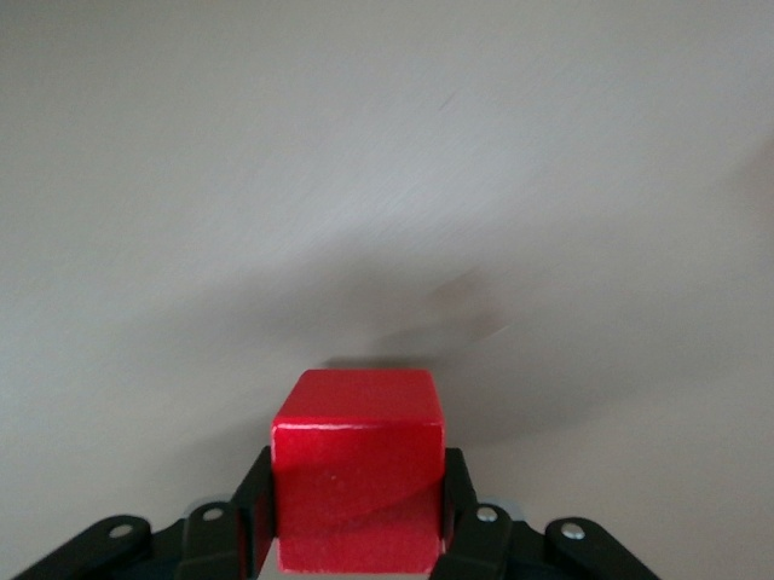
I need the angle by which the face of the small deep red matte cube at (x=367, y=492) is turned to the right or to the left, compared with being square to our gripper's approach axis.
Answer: right by 1°
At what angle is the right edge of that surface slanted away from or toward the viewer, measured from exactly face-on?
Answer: toward by 2°
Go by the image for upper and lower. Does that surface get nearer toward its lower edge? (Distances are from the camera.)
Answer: no
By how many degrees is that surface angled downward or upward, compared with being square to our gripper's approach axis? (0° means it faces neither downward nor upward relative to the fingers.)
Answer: down by 2°
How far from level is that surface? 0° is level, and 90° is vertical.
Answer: 2°
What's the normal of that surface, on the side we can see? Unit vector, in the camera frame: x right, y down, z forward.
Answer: [0.00, 0.10, -0.99]
